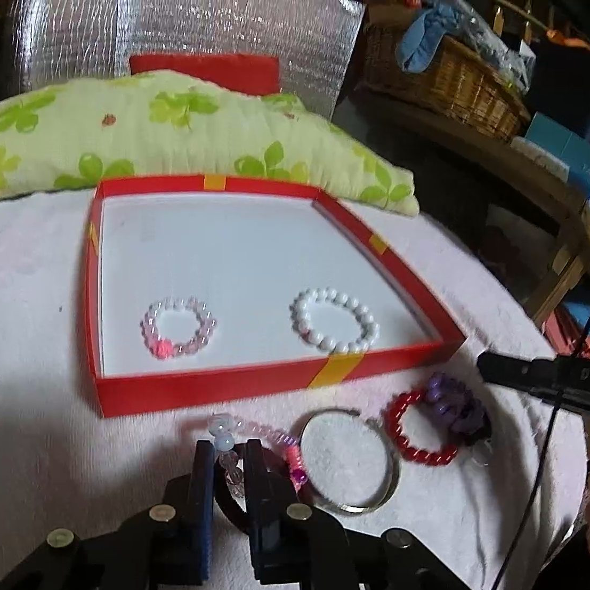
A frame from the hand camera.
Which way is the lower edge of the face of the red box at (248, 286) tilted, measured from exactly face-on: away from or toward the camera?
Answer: Toward the camera
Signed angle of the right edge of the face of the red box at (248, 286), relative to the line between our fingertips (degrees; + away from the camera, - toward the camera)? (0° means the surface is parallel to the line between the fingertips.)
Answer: 8
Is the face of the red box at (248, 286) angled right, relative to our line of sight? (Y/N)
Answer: Y
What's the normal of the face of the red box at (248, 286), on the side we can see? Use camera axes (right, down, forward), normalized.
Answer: (0.30, -0.77, -0.57)
